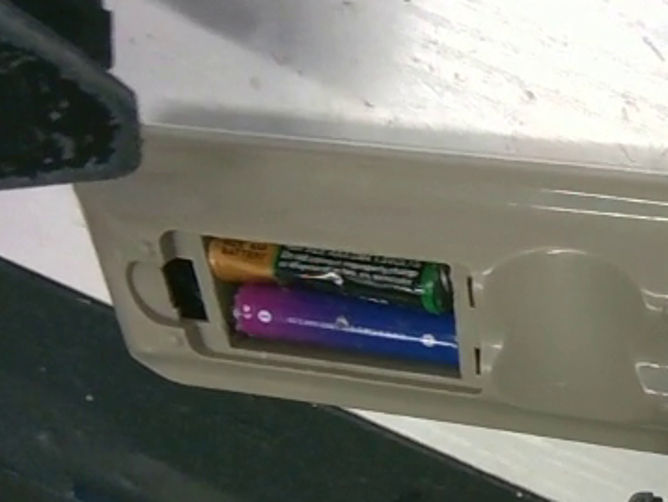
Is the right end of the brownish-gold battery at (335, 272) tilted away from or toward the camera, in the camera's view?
Toward
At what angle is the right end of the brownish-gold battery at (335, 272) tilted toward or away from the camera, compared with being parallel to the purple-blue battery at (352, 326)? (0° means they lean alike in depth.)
0 degrees
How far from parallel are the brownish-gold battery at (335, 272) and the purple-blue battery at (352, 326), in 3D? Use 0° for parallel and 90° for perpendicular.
0 degrees
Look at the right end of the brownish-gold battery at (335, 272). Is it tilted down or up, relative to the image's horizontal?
Down
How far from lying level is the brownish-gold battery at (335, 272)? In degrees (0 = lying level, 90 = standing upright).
1 degree
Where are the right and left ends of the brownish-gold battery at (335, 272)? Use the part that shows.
(453, 289) and (205, 254)
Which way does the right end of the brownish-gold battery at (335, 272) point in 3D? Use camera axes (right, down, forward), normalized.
x=0.84, y=0.09, z=-0.54
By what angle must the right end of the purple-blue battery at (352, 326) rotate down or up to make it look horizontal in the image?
Turn it 9 degrees up
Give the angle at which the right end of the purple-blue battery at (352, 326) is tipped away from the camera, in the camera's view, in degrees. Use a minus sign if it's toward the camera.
-31
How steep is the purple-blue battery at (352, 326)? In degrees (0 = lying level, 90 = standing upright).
0 degrees
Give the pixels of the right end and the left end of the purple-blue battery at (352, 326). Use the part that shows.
(461, 342) and (232, 308)
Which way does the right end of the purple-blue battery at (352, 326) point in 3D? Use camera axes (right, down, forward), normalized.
x=0.84, y=0.09, z=-0.53
